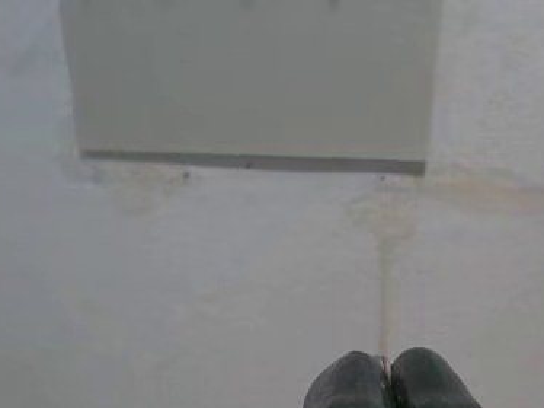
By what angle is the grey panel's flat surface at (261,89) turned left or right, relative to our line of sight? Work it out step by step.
Normal (right, down, forward): (-0.21, 0.19, -0.96)
Result: 13° left
